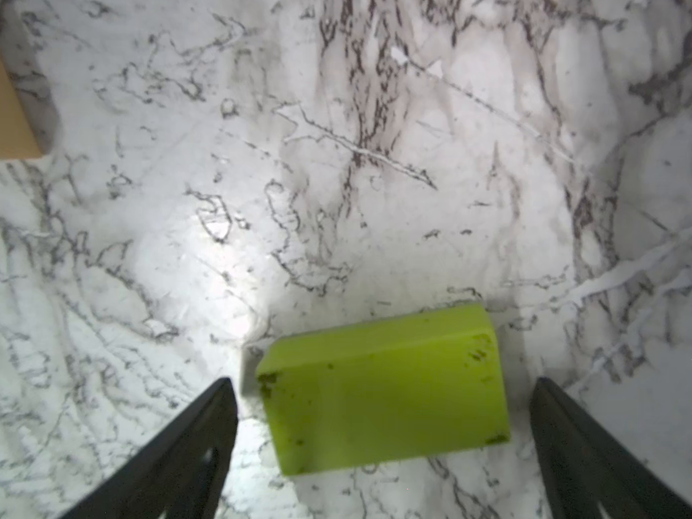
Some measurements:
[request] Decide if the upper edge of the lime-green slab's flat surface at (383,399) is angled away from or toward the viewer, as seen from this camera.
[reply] toward
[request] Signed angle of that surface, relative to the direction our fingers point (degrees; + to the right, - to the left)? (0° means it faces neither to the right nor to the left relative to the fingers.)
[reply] -3
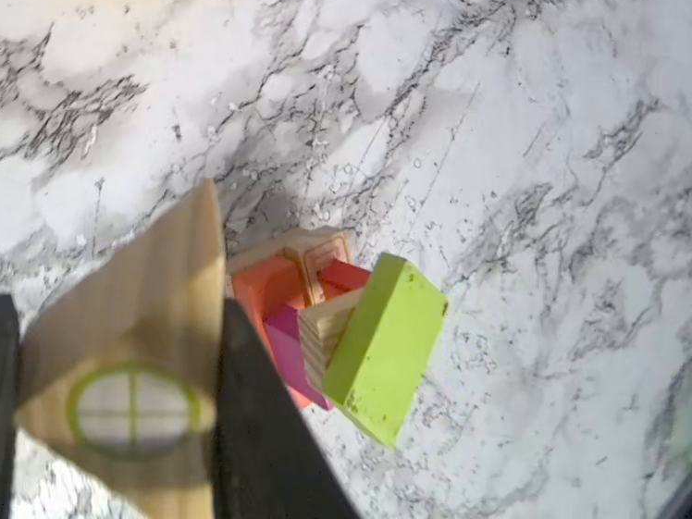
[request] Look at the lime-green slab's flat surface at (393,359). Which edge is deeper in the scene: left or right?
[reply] right
